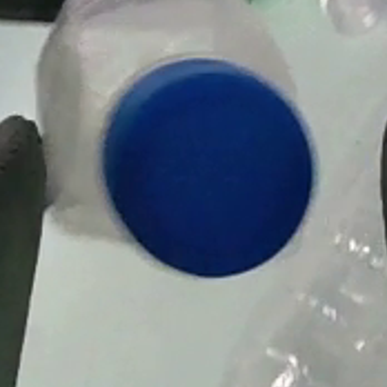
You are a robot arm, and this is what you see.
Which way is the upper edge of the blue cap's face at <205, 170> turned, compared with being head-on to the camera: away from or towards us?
towards

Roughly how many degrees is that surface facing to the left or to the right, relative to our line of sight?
right by 15°

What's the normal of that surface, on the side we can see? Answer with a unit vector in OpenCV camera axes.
[0.23, 0.28, -0.93]

